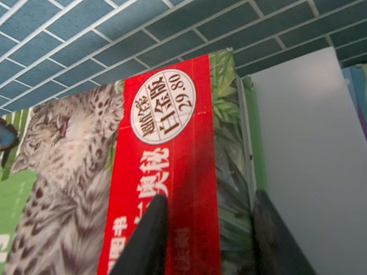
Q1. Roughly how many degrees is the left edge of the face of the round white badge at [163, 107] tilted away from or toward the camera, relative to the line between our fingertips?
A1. away by 26°

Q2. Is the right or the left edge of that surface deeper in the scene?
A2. left

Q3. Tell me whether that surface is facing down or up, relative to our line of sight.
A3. up

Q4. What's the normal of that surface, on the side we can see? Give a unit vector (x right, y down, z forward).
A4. [-0.49, -0.34, -0.80]

